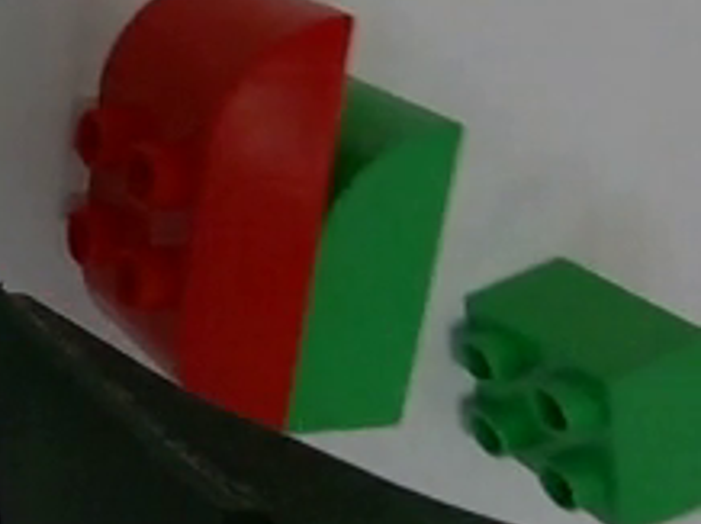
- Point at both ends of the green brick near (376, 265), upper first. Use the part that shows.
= (412, 88) and (339, 441)
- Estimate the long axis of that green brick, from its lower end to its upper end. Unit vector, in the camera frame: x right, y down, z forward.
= x=0.18, y=-0.94, z=-0.29
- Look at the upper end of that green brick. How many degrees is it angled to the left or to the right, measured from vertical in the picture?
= 12° right.
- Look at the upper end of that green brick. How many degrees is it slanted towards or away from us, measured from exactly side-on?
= 17° towards.
